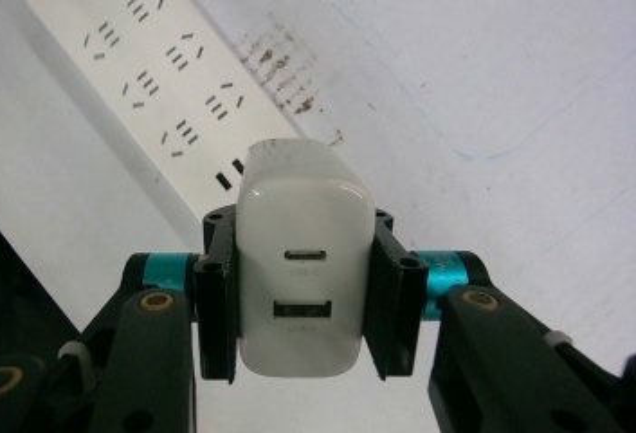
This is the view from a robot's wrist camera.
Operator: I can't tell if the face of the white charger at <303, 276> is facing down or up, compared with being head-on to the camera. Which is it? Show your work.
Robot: Normal (right, down, forward): [0.14, 0.29, -0.95]
Result: Down
